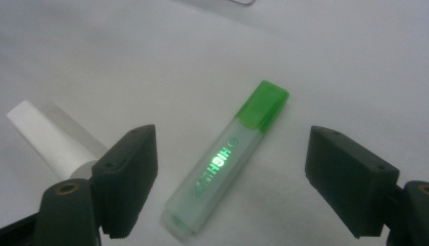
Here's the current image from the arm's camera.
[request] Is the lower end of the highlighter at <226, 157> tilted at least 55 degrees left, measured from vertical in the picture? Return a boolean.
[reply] False
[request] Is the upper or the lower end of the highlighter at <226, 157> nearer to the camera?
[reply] Lower.
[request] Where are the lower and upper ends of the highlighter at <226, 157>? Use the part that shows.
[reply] <171, 233> and <279, 86>
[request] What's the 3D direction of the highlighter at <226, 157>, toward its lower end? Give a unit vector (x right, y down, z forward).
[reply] [-0.59, 0.74, -0.33]
